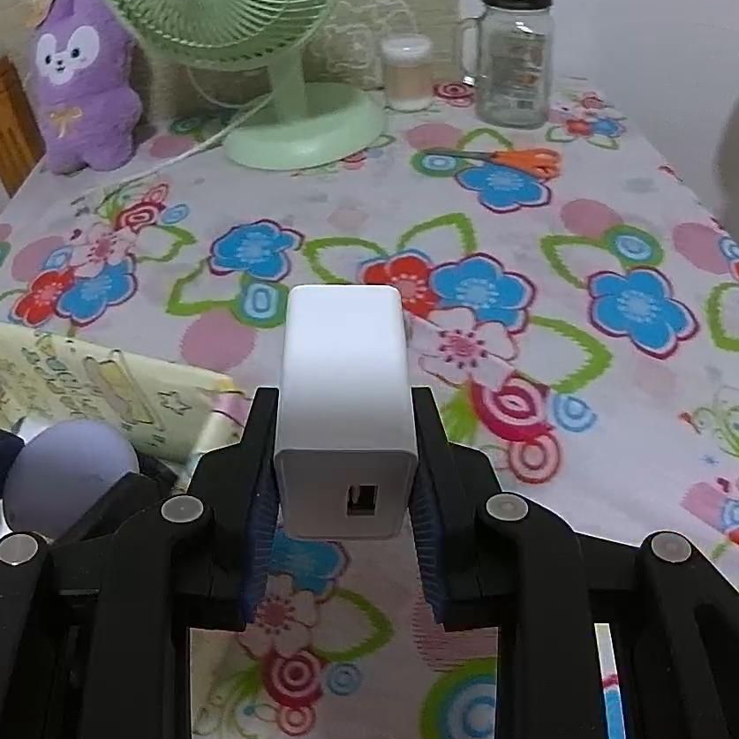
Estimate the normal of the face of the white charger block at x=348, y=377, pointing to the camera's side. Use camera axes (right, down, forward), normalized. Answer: (0.00, -0.63, -0.77)
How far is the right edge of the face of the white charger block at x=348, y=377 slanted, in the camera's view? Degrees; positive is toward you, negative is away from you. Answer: 2
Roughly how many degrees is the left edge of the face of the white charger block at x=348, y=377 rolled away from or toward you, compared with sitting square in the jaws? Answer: 3 degrees away from me.
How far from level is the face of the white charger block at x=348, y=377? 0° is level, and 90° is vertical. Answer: 5 degrees.
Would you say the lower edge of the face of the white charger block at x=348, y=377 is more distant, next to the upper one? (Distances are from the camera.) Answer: No.
